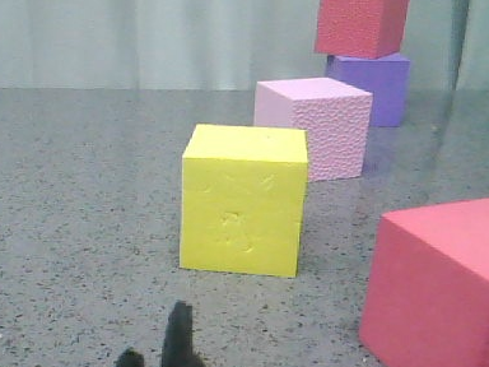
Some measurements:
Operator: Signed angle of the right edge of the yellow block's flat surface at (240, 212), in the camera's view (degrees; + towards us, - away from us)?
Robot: 4
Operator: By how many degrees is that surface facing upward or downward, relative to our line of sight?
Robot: 22 deg down
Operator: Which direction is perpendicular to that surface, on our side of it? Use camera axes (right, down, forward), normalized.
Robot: x=-0.06, y=0.34, z=-0.94
